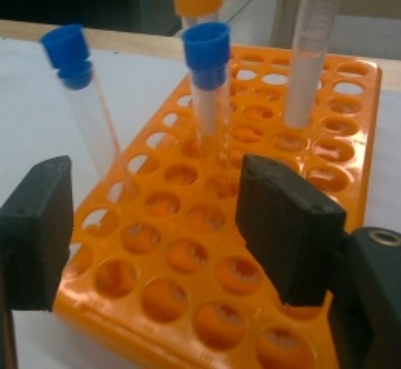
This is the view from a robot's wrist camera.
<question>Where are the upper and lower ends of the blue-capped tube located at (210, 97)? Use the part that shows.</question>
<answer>(205, 23) and (214, 164)</answer>
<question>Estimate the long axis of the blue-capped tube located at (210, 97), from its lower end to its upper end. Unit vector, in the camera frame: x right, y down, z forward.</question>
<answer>(-0.07, -0.50, -0.86)</answer>
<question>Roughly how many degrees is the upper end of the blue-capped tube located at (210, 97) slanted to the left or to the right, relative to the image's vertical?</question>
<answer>4° left</answer>
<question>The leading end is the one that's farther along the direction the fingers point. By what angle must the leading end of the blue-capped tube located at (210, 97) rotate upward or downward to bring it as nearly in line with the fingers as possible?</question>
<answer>Turn it 49° up</answer>
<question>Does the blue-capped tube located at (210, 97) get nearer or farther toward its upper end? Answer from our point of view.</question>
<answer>Nearer</answer>
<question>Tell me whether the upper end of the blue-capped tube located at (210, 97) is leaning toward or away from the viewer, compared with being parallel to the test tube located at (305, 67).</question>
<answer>Toward</answer>
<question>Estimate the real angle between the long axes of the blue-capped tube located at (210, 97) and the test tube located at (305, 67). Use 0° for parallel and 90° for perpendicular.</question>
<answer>17°</answer>
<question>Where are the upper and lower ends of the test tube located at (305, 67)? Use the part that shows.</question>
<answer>(319, 0) and (293, 127)</answer>
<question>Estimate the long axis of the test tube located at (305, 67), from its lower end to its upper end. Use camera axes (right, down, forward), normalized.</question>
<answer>(-0.01, -0.73, -0.68)</answer>
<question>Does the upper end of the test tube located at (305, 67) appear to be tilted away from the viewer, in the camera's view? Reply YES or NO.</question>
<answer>NO</answer>
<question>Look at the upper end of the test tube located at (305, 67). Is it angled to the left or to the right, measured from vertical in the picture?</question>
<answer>Right</answer>
